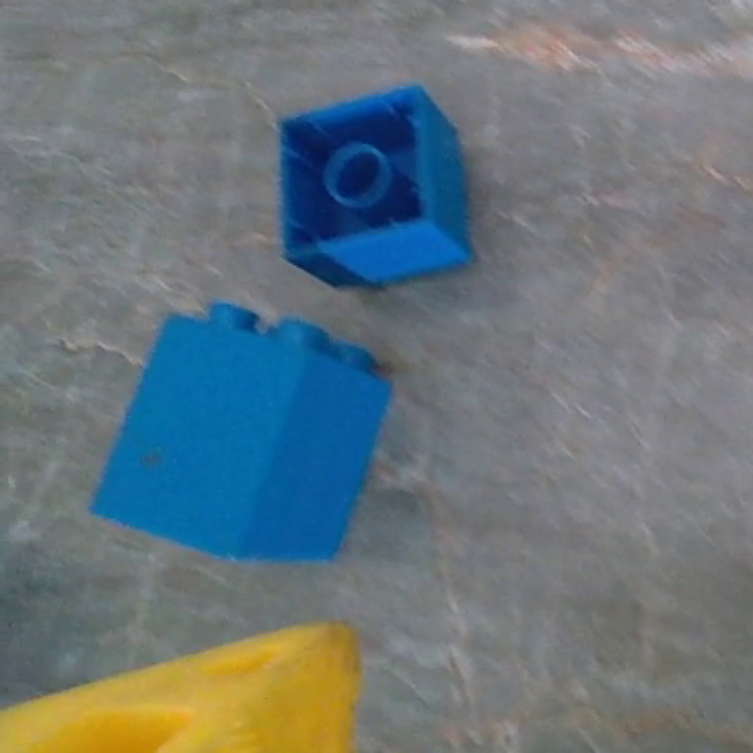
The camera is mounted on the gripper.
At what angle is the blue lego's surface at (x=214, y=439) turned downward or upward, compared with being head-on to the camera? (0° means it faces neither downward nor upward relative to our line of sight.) 12 degrees upward
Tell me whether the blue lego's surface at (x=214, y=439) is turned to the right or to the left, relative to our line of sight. to the left
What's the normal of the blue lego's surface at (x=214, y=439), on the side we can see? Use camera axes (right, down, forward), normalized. x=-0.47, y=-0.22, z=-0.85
